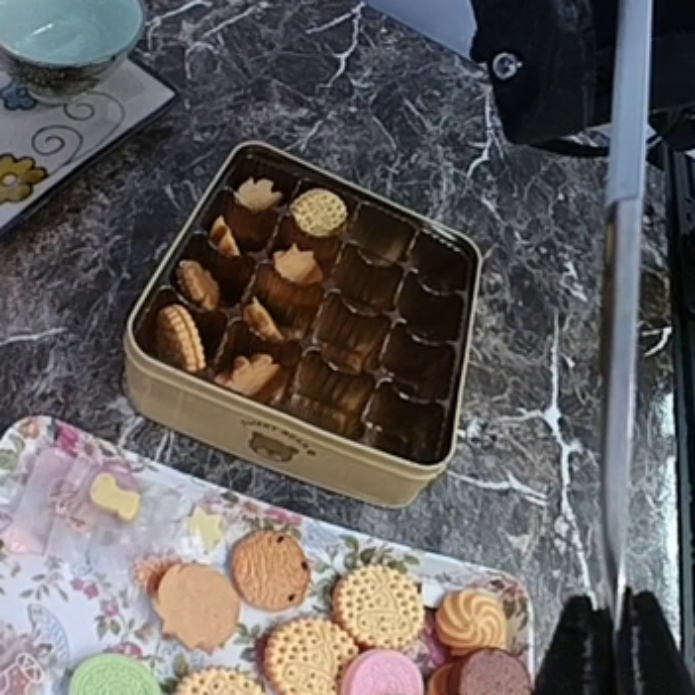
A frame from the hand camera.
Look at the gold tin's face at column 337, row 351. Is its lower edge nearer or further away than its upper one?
Nearer
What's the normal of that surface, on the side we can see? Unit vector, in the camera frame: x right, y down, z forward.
(0.28, -0.53, -0.80)
